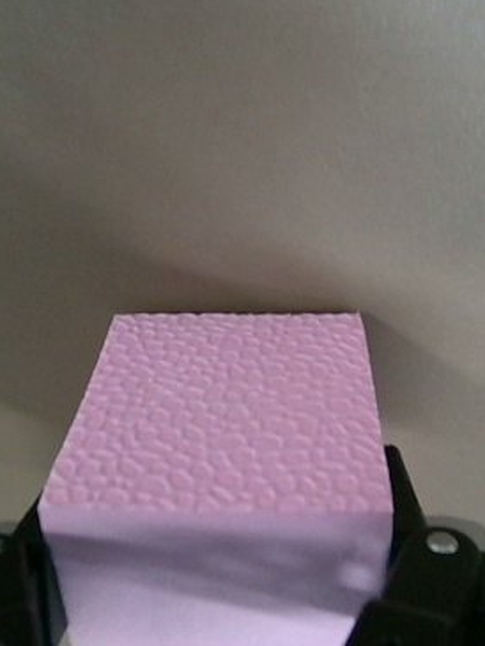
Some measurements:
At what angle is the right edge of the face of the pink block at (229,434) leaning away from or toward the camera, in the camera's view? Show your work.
Normal (right, down, forward): [-0.04, -0.84, -0.54]
Result: toward the camera by 5°
